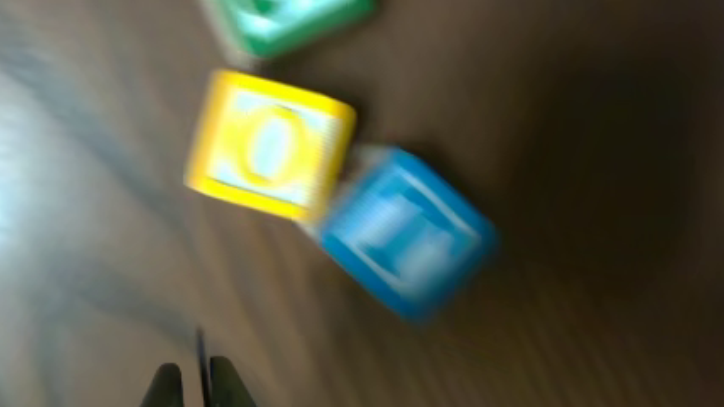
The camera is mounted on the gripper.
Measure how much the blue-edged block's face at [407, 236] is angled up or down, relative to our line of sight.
down by 11°
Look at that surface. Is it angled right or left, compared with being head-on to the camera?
right
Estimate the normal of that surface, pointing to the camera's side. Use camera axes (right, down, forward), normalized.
x=0.20, y=0.12, z=-0.97
